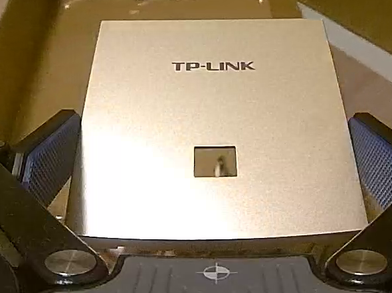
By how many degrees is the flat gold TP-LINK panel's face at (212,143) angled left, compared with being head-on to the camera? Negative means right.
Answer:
0
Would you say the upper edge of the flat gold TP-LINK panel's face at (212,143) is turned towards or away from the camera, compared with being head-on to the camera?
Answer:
away
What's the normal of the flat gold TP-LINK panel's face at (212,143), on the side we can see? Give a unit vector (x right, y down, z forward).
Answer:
[-0.03, -0.52, -0.85]
